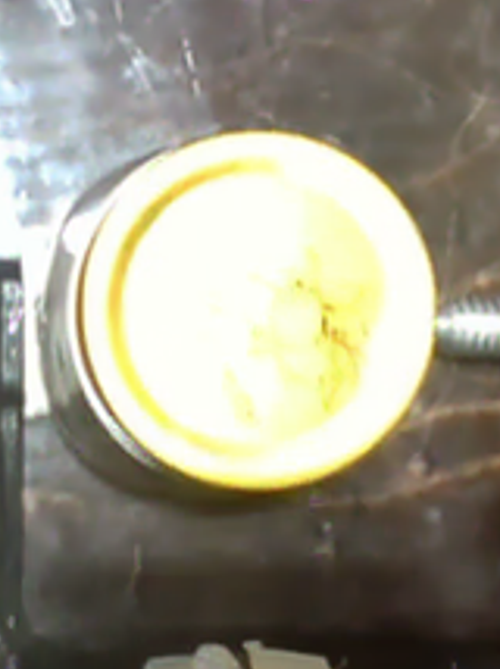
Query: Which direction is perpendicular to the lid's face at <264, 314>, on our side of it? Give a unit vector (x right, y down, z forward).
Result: x=0.18, y=-0.04, z=-0.98
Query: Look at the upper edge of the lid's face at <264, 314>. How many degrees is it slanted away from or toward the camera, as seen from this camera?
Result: away from the camera by 3 degrees
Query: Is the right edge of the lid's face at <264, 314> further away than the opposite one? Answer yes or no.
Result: yes
